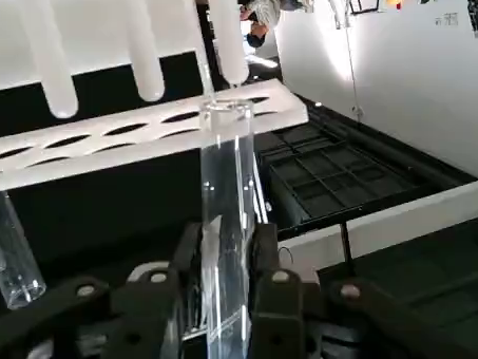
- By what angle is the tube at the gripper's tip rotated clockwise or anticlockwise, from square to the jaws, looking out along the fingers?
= clockwise by 1°
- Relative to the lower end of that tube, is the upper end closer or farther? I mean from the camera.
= closer
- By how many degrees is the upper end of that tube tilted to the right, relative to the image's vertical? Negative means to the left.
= 0
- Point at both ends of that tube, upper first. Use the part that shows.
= (x=227, y=100) and (x=225, y=358)
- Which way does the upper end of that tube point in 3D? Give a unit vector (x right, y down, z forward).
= x=0.01, y=-0.98, z=-0.21
